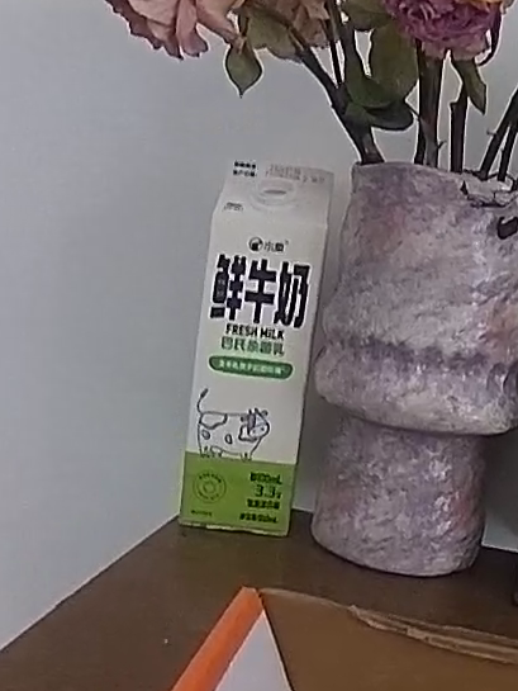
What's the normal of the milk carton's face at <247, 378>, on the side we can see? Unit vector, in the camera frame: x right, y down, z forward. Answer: [-0.08, 0.12, -0.99]
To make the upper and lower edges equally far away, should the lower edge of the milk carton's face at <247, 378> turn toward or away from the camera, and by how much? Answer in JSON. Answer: {"turn": "toward", "degrees": 9}
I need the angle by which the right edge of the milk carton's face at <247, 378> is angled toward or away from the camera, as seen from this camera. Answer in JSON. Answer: {"direction": "toward", "degrees": 5}
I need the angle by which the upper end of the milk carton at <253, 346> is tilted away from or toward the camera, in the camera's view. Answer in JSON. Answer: {"direction": "toward", "degrees": 7}
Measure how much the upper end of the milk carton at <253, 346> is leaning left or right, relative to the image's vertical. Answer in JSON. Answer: {"direction": "right", "degrees": 6}
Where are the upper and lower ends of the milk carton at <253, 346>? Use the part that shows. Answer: <277, 164> and <236, 530>
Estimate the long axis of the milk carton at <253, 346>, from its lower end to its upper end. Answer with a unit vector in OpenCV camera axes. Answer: [0.10, -0.99, -0.12]
